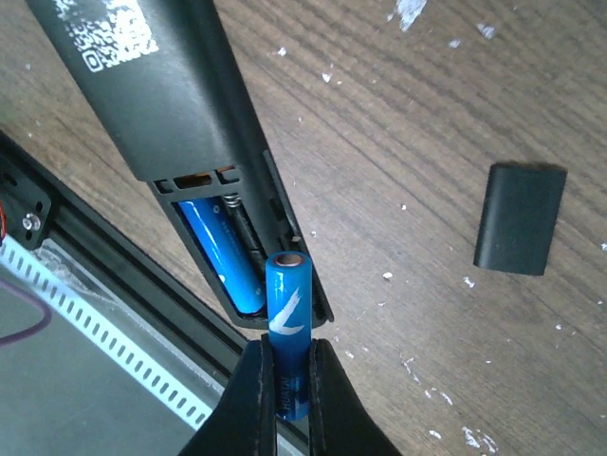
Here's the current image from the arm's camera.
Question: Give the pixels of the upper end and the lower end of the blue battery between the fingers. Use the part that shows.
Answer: 284,252 and 294,420

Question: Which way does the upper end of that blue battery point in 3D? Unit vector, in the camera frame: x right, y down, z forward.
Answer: [-0.03, -0.93, -0.35]

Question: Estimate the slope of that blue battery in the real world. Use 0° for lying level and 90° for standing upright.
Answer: 3°.

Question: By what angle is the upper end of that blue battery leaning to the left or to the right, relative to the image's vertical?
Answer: To the left by 3°.

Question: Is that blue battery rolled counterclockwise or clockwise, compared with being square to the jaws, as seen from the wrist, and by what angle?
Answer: Counterclockwise by 2°.

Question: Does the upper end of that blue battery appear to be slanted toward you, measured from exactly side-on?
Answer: Yes.

